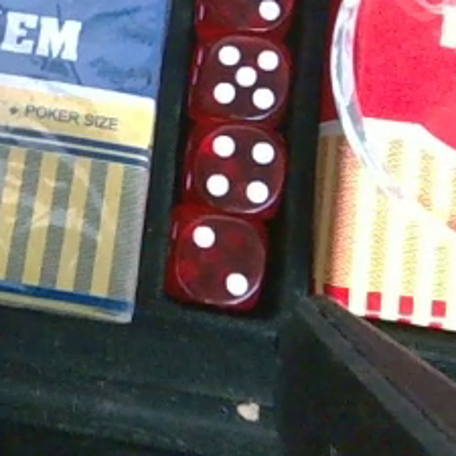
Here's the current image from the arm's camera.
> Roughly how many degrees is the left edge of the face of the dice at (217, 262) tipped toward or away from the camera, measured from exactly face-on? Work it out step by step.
Normal (right, down, forward): (0.14, 0.06, -0.99)
Result: 7° toward the camera
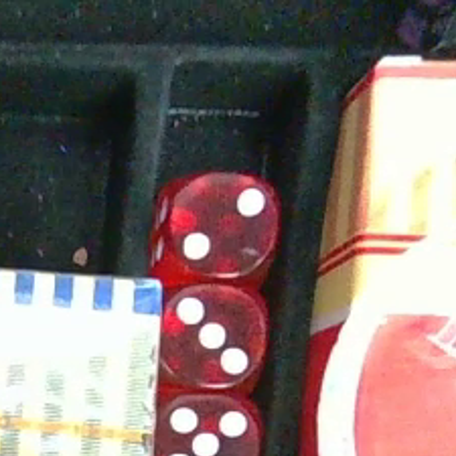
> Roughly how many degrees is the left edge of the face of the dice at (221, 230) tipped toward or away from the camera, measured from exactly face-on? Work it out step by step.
Normal (right, down, forward): (0.21, -0.24, -0.95)
Result: 12° toward the camera
